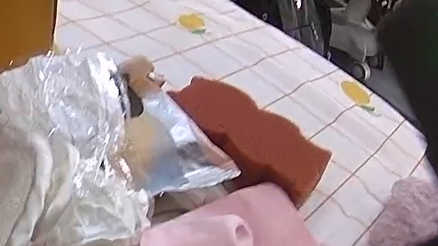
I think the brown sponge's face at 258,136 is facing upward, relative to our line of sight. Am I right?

yep

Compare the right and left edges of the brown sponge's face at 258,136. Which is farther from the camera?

right

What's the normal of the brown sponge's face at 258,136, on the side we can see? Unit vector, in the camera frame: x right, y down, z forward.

[0.29, -0.81, -0.51]

